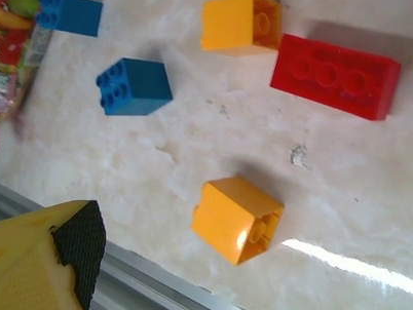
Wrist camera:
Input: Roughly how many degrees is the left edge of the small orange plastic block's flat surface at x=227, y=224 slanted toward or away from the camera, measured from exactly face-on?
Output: Away by 39°.
